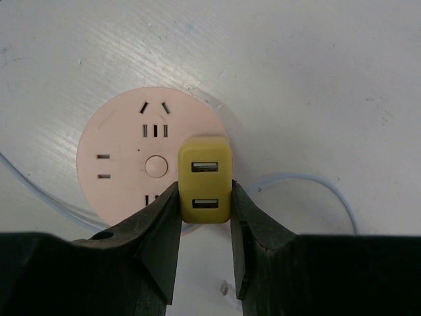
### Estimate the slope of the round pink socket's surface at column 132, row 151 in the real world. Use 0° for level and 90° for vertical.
1°

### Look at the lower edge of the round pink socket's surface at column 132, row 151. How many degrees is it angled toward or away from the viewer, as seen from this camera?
away by 8°

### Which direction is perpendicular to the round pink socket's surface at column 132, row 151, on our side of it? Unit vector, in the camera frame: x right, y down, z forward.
(0.03, 0.16, -0.99)

